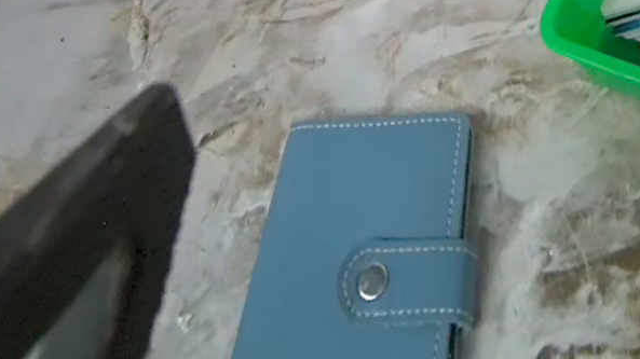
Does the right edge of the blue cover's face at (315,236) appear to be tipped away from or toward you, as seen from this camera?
toward

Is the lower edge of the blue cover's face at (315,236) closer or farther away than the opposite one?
closer

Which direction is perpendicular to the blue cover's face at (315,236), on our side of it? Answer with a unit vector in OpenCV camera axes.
[-0.42, -0.46, -0.78]

